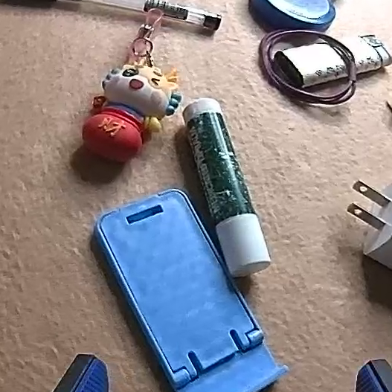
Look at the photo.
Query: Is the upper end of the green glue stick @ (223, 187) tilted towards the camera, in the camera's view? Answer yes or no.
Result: No
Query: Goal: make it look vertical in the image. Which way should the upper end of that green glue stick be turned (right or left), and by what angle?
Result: Turn it 17° right
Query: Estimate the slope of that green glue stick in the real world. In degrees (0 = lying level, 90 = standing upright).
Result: 1°
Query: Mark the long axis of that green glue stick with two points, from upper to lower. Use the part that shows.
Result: (196, 99) and (251, 276)
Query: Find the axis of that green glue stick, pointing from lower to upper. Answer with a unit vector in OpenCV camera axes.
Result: [-0.25, -0.88, 0.39]
